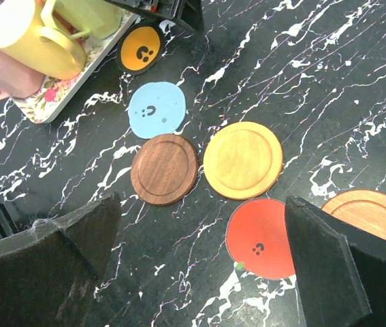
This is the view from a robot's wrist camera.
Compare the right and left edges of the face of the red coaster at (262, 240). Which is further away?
left
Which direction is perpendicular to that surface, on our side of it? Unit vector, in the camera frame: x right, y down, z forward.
[-0.39, -0.27, -0.88]
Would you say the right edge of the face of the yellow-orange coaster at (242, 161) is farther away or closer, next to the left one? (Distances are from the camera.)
closer
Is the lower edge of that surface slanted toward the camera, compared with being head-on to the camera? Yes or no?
yes
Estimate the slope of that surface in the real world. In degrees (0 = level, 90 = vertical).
0 degrees
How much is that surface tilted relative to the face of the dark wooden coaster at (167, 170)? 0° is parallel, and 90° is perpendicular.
0 degrees
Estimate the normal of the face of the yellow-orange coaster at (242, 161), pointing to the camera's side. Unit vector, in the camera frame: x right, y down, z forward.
[-0.39, -0.28, -0.88]
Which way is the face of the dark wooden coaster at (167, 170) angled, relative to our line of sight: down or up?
up
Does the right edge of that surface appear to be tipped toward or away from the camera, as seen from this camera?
toward
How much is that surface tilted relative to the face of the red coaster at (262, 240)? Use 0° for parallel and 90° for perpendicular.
1 degree
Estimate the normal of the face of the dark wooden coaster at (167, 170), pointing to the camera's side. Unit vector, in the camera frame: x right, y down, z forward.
[-0.39, -0.28, -0.88]
